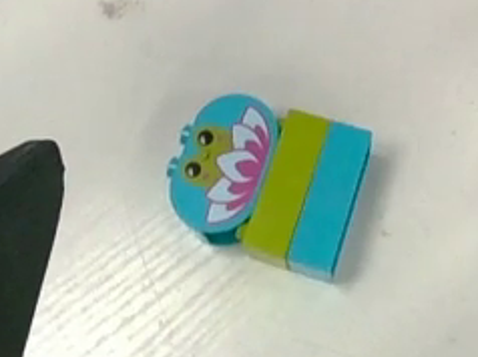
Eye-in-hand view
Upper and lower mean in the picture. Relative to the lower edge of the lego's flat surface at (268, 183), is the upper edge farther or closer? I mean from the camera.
farther
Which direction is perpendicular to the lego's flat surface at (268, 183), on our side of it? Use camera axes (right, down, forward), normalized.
(-0.11, -0.26, -0.96)
